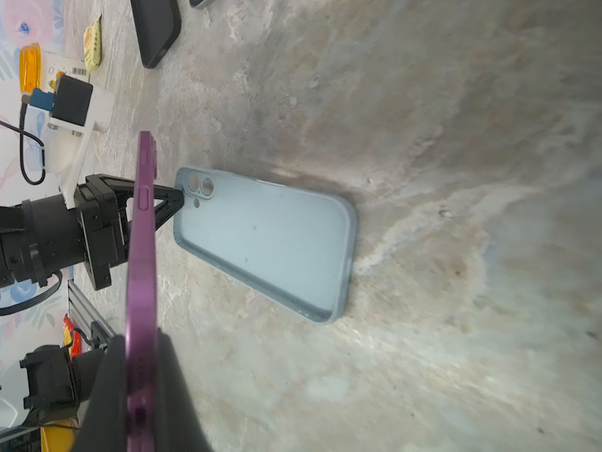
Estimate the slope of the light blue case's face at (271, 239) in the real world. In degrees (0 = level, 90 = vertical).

1 degree

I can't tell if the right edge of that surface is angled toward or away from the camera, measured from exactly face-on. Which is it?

toward the camera

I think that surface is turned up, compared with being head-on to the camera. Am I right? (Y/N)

N

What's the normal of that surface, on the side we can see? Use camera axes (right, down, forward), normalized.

x=-0.57, y=0.13, z=-0.81

